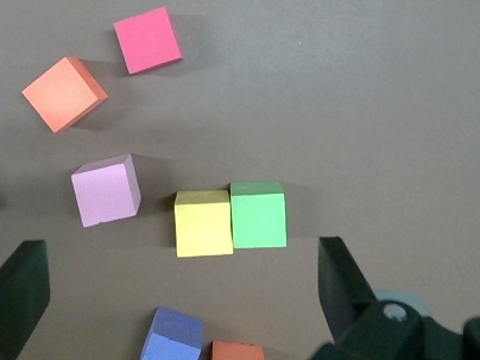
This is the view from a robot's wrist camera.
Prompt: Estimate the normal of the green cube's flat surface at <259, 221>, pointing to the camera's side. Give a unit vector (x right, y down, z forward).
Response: (0.04, 0.20, -0.98)

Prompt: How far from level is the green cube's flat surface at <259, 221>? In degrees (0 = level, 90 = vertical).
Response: 2°

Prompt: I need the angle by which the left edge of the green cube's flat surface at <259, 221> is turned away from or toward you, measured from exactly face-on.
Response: toward by 4°

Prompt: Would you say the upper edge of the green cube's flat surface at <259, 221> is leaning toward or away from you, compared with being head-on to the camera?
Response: toward

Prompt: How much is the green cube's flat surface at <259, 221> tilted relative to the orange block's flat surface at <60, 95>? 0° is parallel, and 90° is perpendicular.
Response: 4°

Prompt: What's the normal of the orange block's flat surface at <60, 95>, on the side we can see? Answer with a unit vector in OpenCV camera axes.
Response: (0.09, 0.23, -0.97)

